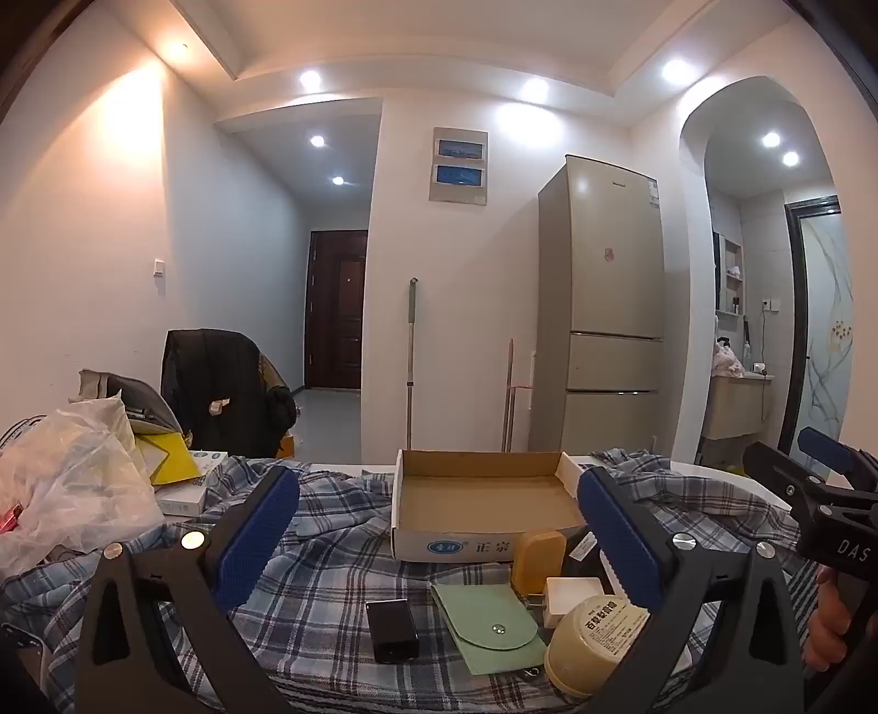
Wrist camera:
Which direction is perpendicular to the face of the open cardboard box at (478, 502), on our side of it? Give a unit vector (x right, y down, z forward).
(0.08, -0.98, -0.16)
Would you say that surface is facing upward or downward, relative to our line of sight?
upward
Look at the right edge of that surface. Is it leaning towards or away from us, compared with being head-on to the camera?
away from us
